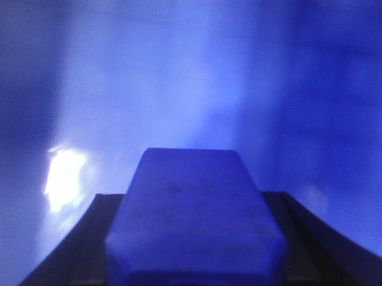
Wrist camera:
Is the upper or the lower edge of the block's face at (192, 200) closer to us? Lower.
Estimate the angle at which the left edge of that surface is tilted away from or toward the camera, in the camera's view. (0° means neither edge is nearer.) 0 deg.
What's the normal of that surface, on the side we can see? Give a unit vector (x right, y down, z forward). x=0.00, y=-0.94, z=-0.35
